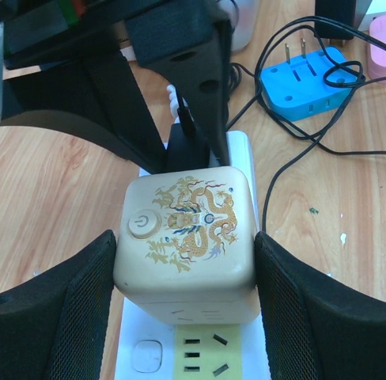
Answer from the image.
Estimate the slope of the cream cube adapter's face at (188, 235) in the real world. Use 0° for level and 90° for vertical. 3°
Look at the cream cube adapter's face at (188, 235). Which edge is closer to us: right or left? The right edge
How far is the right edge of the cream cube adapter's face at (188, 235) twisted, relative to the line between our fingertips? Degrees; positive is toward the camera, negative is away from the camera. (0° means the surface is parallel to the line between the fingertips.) 13
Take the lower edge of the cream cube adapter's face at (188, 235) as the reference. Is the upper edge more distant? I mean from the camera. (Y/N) Y
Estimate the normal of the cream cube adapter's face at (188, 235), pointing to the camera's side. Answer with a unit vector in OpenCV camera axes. x=-0.22, y=-0.56, z=-0.80
